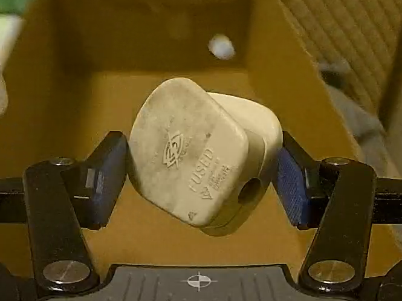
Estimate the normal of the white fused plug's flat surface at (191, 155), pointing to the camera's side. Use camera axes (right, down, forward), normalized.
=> x=-0.63, y=-0.10, z=-0.77
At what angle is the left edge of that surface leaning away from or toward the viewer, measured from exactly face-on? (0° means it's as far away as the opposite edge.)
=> Away from the viewer by 40°
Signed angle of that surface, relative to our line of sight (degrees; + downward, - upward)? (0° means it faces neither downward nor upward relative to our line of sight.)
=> -7
